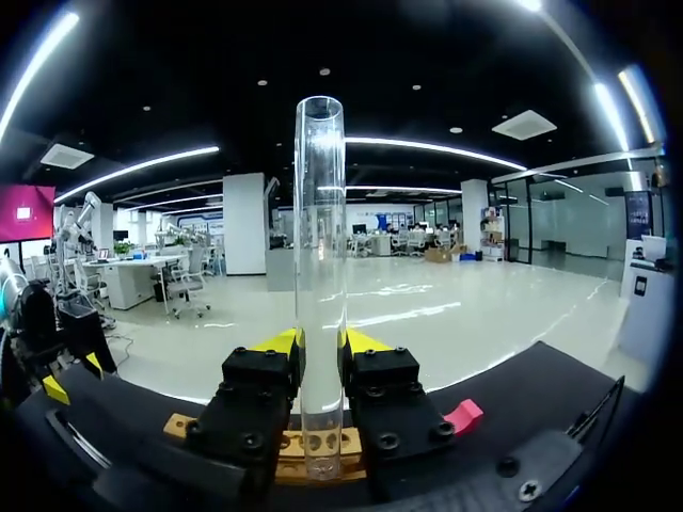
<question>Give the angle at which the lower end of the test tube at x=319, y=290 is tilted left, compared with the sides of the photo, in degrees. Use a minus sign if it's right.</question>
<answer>-1</answer>
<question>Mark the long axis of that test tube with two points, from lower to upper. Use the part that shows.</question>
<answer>x=324, y=479 and x=320, y=96</answer>
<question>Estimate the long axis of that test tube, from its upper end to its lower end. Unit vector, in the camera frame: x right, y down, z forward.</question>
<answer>(0.01, 1.00, -0.02)</answer>
